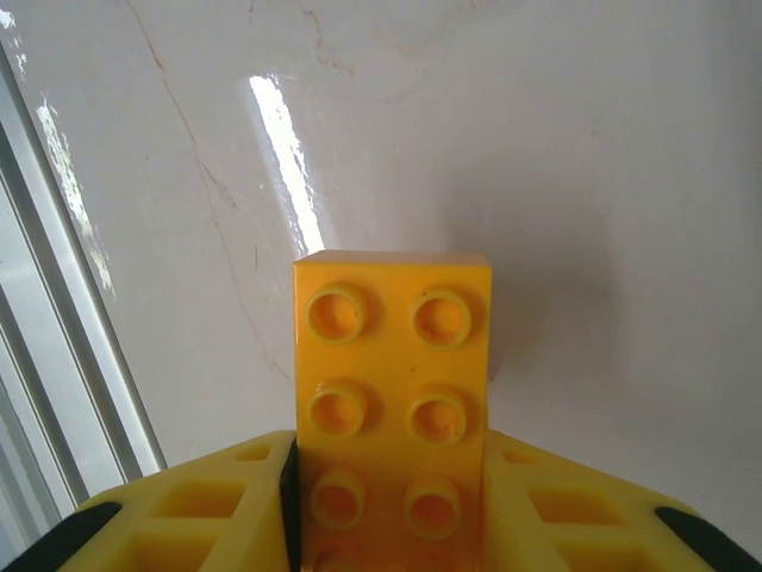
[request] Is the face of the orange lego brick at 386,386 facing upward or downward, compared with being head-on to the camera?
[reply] Downward.
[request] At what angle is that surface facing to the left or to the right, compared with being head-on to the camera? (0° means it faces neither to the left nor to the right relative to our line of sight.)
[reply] 2° to the left.
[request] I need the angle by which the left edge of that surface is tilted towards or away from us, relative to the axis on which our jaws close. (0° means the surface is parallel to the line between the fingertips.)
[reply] 2° away from us.
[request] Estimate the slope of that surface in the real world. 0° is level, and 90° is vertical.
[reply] 13°.
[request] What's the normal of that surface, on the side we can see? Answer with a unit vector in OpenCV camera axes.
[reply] [-0.05, 0.09, -0.99]
